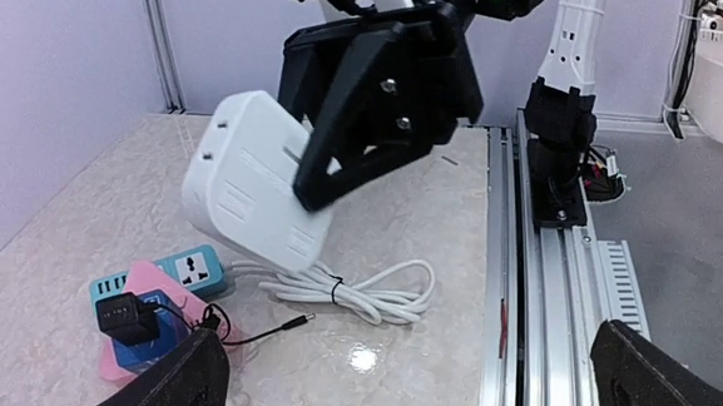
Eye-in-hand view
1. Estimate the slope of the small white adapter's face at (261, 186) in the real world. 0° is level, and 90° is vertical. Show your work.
Normal (right, down, forward): x=0.80, y=0.04, z=-0.60
Up: x=-0.09, y=-0.77, z=-0.63
Result: 74°
